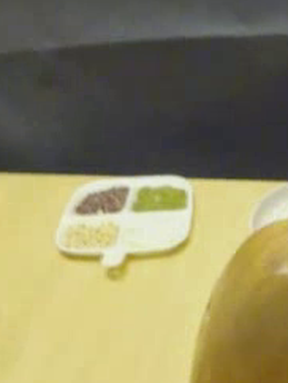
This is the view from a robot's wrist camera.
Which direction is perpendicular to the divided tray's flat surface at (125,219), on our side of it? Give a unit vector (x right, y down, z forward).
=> (-0.14, -0.83, -0.54)
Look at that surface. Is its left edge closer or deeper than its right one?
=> Deeper
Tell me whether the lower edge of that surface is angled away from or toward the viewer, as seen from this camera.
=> Toward
